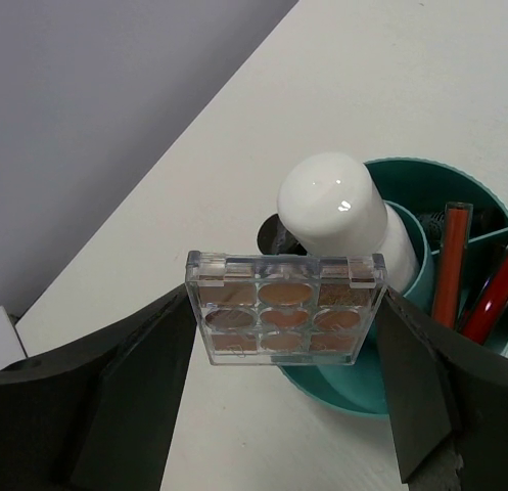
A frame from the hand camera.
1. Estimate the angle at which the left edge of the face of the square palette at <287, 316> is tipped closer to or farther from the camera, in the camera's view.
2 degrees farther from the camera
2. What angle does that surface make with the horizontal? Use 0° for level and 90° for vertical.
76 degrees
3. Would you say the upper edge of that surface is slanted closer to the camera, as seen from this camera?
Yes
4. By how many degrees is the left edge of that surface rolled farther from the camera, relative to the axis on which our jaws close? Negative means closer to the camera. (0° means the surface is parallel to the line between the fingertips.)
-1
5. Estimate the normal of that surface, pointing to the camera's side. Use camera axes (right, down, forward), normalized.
x=-0.08, y=0.73, z=-0.67
